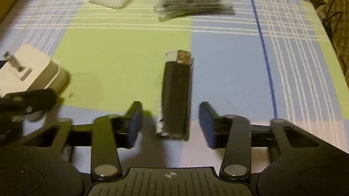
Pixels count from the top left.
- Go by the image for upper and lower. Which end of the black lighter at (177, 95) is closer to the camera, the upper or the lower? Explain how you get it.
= Ends: upper (179, 49); lower (174, 140)
Axis, lower to upper (right, down, forward): [0.05, -0.90, 0.44]
Result: The lower end
